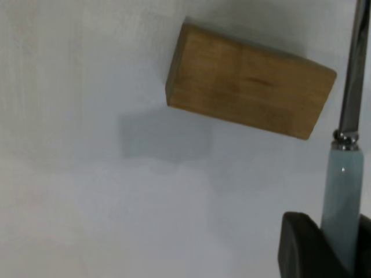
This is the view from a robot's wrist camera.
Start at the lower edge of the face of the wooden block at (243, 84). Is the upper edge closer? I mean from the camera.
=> Yes
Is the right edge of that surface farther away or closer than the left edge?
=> Farther away
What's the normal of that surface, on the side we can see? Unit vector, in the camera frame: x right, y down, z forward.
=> (0.10, 0.34, -0.94)
